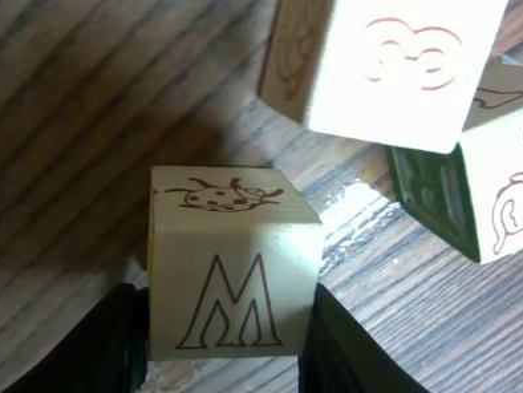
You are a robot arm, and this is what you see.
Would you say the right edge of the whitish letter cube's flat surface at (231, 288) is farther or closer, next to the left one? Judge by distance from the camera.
Farther.
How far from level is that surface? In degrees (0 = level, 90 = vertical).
6 degrees.
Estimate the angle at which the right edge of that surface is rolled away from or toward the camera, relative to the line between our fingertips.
Away by 6 degrees.
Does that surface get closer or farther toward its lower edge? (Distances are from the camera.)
Farther.
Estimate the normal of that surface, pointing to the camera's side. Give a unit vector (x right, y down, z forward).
[0.23, 0.30, -0.93]
